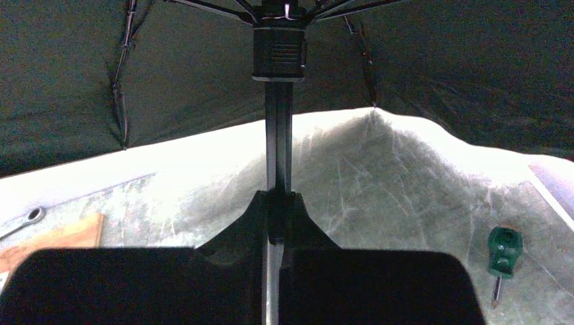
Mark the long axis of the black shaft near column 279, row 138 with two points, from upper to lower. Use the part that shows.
column 278, row 82 and column 280, row 193
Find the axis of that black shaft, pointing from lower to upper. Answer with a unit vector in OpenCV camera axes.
x=-0.02, y=-0.95, z=-0.30
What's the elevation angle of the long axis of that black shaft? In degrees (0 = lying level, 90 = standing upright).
50°.
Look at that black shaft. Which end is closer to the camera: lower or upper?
The upper end.
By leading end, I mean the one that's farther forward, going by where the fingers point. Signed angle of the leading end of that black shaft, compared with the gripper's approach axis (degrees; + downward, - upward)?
-57
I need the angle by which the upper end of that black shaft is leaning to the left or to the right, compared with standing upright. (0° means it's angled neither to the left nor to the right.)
27° to the right.
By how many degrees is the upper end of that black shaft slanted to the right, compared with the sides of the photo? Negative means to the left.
-1
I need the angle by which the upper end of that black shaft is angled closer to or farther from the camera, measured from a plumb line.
34° farther from the camera.
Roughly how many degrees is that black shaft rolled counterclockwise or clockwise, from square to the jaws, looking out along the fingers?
1° counterclockwise.
